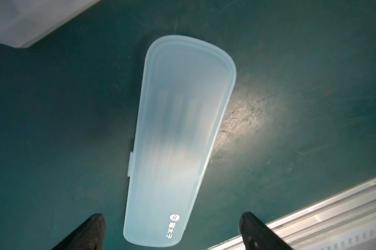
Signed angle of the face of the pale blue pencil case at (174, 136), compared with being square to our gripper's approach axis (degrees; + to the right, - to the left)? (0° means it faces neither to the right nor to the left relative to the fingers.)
3
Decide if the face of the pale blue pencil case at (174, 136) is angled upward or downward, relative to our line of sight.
down
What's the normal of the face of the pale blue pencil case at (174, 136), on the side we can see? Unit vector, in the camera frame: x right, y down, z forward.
x=0.15, y=0.34, z=-0.93
